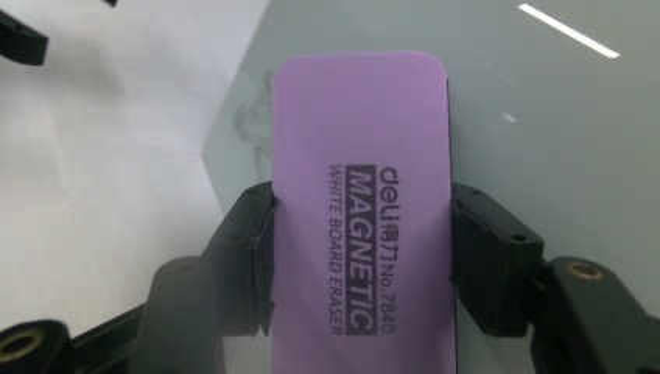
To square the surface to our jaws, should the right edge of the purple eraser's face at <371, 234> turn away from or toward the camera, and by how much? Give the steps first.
Normal (right, down, forward): (-0.12, -0.04, -0.99)
Line between the fingertips: (1.00, 0.01, 0.01)
Result: turn it 7 degrees away from the camera

